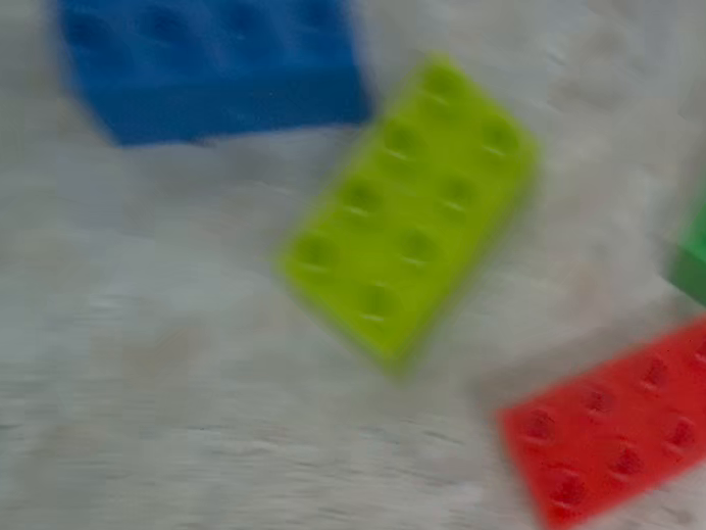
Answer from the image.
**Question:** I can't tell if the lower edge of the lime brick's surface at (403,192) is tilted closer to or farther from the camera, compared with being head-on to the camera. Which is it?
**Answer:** Closer.

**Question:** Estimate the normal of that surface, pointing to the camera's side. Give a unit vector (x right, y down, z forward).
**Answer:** (-0.15, -0.38, -0.91)

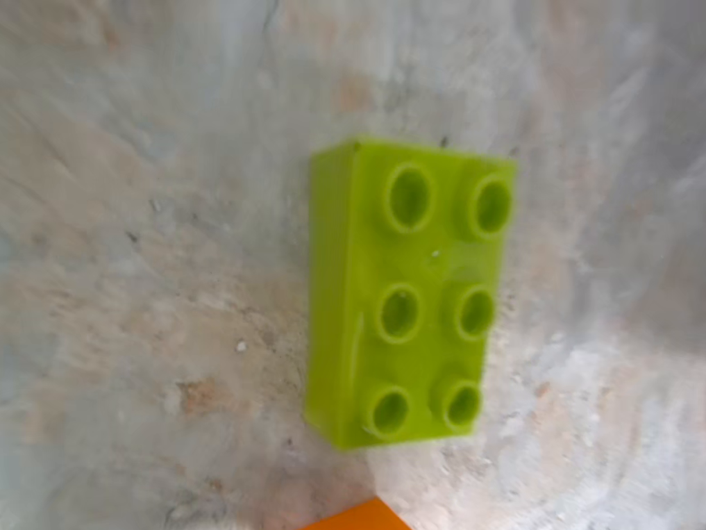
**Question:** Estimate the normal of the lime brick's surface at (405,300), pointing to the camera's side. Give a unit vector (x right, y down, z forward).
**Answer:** (0.37, 0.00, -0.93)

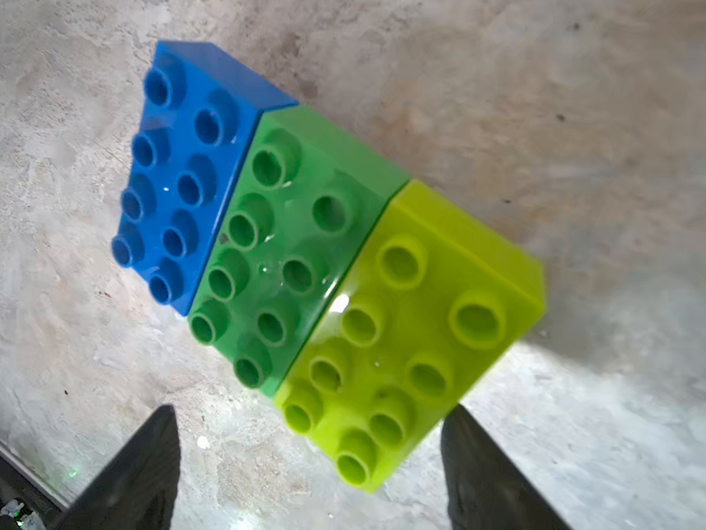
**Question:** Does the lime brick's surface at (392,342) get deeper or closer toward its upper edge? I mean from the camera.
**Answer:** Closer.

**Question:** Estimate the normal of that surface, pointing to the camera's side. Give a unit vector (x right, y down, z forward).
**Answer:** (-0.40, 0.37, -0.84)

